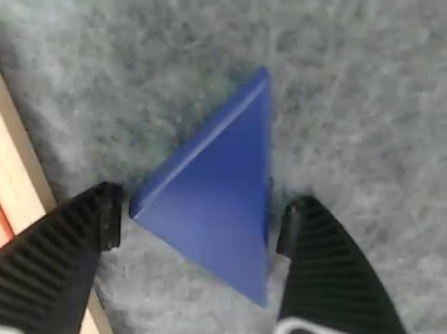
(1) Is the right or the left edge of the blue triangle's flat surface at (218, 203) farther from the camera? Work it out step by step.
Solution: Normal (right, down, forward): x=0.14, y=0.55, z=-0.82
Result: The right edge.
